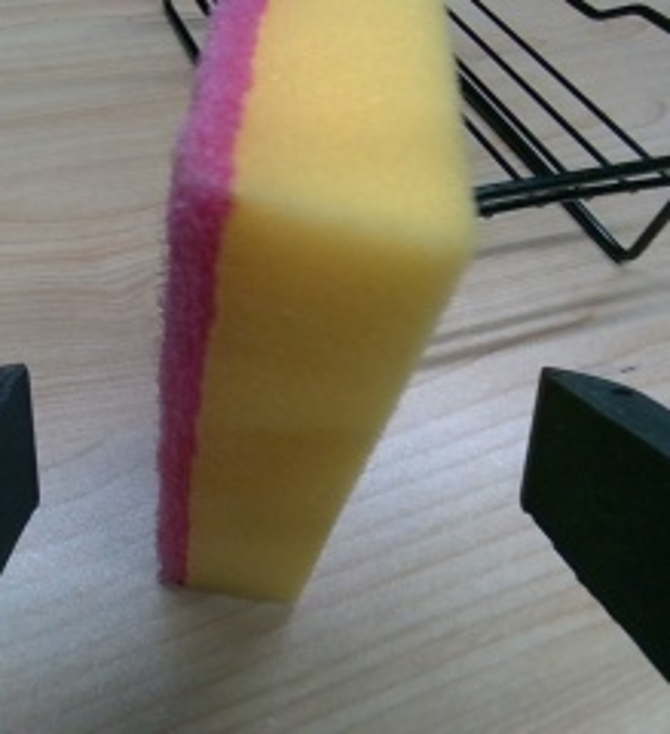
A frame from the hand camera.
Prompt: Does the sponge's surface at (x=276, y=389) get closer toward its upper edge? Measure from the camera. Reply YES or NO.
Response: YES

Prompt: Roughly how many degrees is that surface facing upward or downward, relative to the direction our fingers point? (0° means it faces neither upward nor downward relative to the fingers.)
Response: 35 deg down.

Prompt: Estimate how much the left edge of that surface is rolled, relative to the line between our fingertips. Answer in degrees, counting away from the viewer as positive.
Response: 8

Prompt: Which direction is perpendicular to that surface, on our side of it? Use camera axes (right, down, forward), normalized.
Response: [-0.03, 0.79, -0.62]

